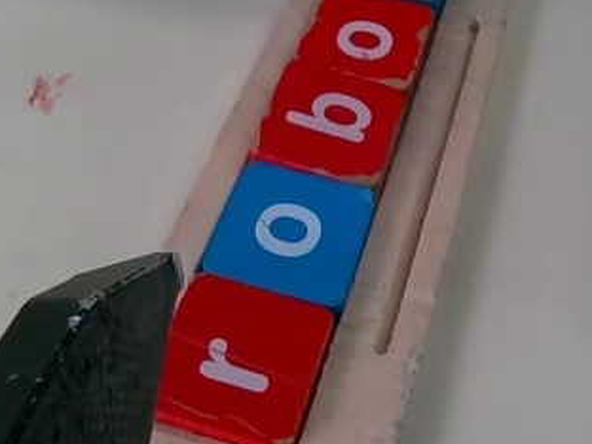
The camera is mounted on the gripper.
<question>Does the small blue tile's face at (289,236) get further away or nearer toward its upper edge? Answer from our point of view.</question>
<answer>further away</answer>
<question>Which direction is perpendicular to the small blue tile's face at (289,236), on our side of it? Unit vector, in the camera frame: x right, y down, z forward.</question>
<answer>(0.04, -0.52, -0.85)</answer>
